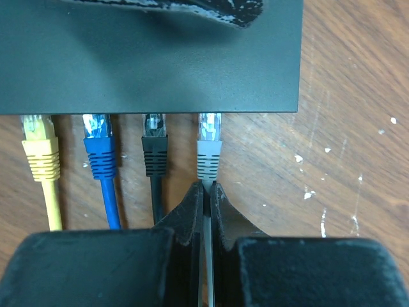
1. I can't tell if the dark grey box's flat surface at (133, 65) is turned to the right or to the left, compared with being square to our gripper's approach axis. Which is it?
Right.
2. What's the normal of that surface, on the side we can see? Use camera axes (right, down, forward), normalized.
x=0.10, y=0.18, z=-0.98
